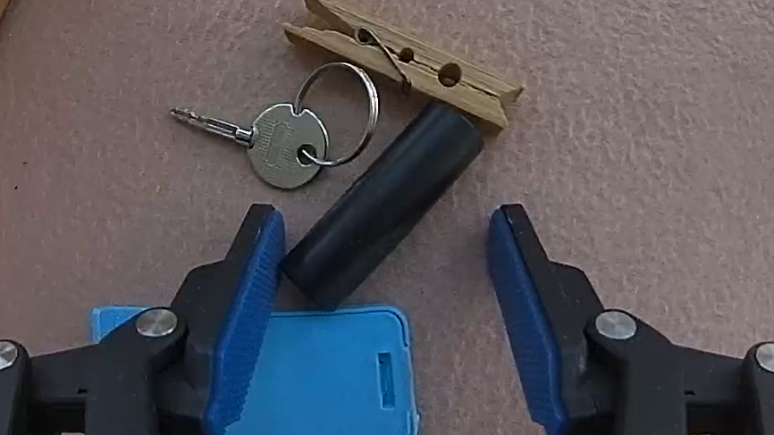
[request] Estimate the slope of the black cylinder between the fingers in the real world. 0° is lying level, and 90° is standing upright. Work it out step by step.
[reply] Ends: lower (300, 299); upper (464, 112)
Axis, upper to lower (right, down, forward): [-0.65, 0.76, 0.03]
Up: [-0.04, -0.09, -1.00]
Result: 4°
